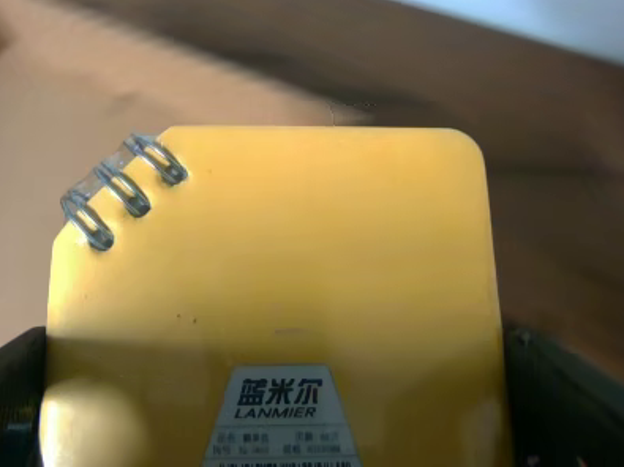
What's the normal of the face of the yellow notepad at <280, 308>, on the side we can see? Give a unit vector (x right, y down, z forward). (0.07, -0.22, -0.97)
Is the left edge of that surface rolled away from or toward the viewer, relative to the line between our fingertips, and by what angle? 0°
